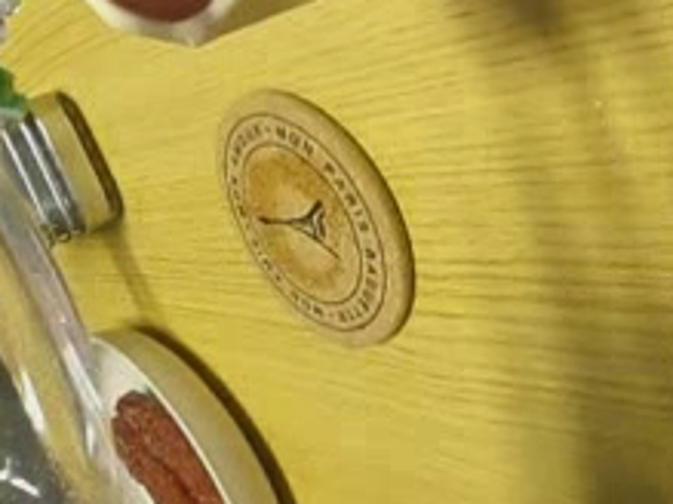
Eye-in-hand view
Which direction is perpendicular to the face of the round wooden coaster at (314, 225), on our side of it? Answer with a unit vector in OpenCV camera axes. [-0.77, 0.42, -0.48]
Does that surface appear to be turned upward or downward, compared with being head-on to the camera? Down.
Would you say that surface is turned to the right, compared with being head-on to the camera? Nope.
